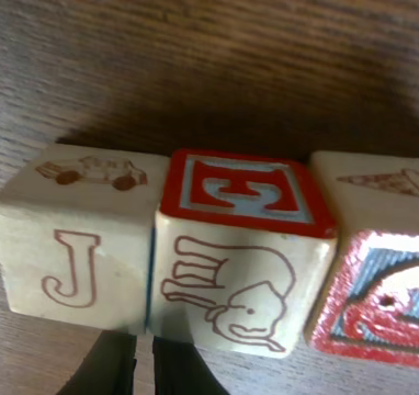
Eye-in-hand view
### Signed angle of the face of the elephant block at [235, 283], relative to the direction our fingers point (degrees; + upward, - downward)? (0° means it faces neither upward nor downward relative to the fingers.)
-7

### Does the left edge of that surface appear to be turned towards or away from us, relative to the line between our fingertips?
away

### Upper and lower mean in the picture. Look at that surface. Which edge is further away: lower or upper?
lower

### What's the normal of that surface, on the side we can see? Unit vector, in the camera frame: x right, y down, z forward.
[-0.01, 0.51, -0.86]

